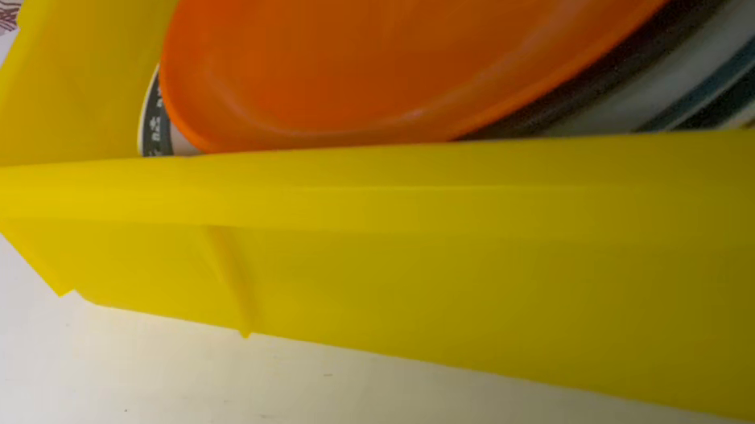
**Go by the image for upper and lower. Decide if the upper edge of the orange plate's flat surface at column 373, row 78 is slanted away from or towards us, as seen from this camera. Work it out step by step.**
Normal (right, down, forward): (-0.06, -0.68, -0.73)
Result: Away

